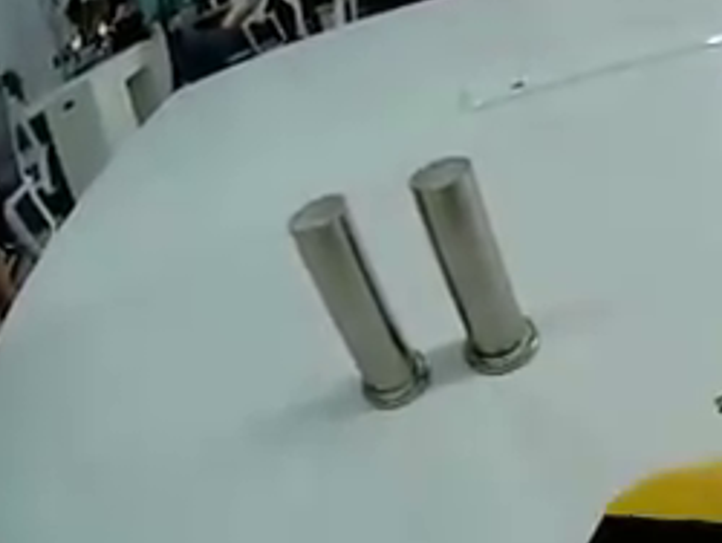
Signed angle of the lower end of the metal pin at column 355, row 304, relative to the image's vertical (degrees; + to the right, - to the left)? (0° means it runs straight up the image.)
26
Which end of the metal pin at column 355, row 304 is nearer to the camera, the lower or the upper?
The upper end
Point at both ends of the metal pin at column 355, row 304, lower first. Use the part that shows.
column 407, row 401 and column 311, row 202
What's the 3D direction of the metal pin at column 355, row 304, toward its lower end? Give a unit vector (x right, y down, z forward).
[0.38, 0.80, 0.46]
